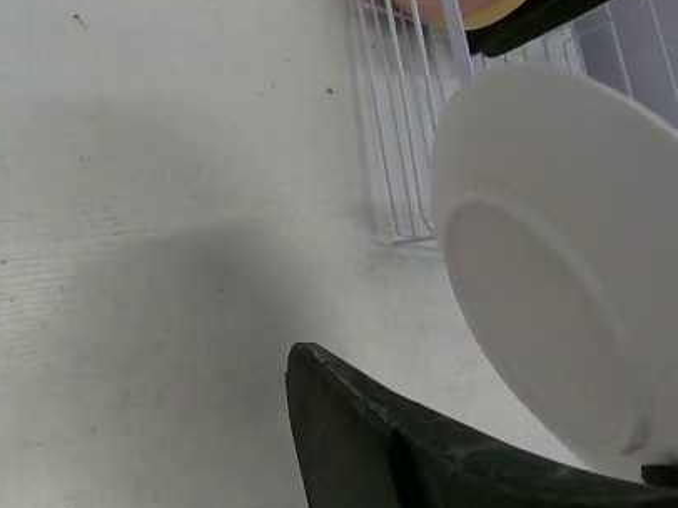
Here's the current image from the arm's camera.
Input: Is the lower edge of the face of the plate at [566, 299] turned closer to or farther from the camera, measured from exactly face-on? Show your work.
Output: Normal (right, down, forward): (-0.83, 0.39, -0.41)
Result: Farther.
